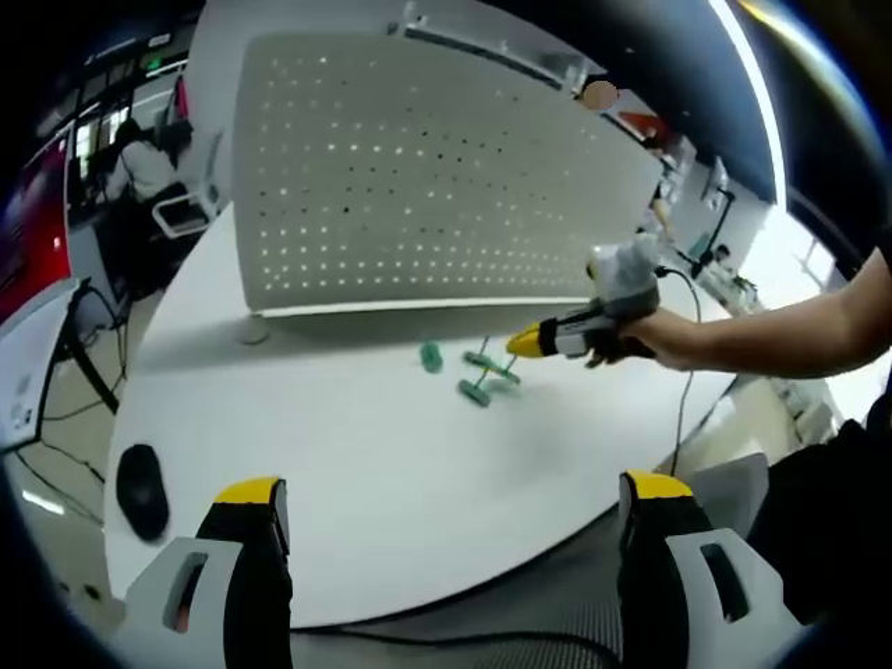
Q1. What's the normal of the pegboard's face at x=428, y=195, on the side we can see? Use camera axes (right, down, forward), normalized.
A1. x=0.36, y=0.67, z=-0.66

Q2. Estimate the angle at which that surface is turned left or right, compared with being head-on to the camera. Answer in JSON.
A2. {"direction": "right", "degrees": 19}

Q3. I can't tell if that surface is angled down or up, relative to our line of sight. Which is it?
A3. down

